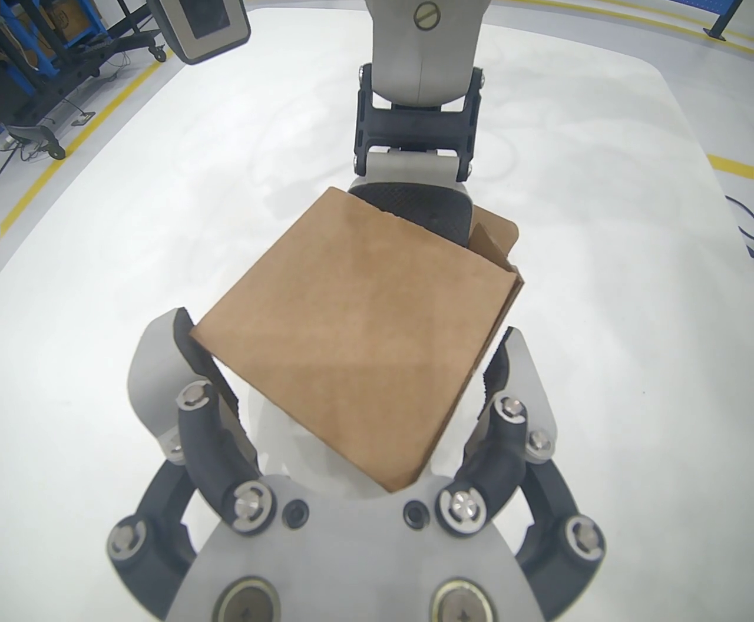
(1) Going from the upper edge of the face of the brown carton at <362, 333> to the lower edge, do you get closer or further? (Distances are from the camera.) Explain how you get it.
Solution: Normal (right, down, forward): x=0.05, y=-0.35, z=-0.94
Result: Closer.
